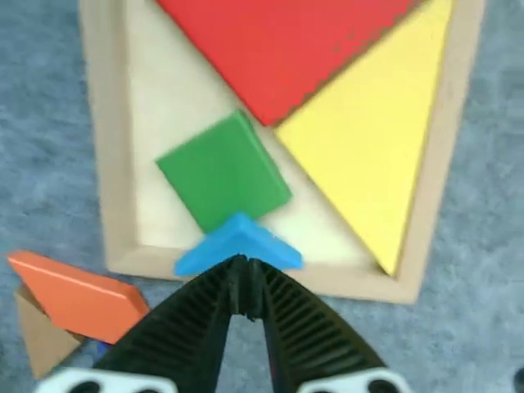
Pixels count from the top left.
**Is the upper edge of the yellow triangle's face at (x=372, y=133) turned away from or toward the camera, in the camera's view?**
toward

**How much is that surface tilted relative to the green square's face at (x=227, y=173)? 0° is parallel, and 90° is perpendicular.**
2 deg

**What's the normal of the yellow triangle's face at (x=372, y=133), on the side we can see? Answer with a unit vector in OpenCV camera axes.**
(-0.05, 0.33, -0.94)

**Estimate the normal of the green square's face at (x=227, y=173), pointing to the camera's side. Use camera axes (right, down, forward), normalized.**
(-0.09, 0.33, -0.94)

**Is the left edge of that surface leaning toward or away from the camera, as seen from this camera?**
away

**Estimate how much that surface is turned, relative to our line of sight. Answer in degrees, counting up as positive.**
-16

